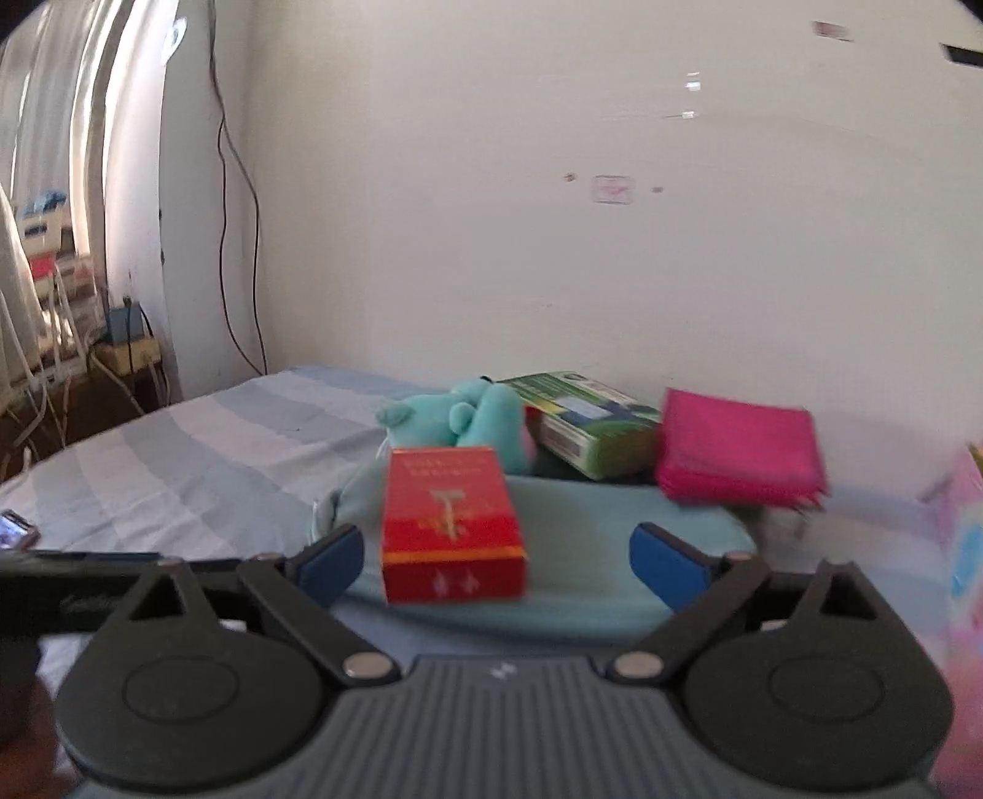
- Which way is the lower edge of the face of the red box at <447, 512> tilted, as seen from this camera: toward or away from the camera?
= toward
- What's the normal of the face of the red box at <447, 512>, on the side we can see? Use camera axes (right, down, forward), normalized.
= x=0.02, y=-0.92, z=-0.39
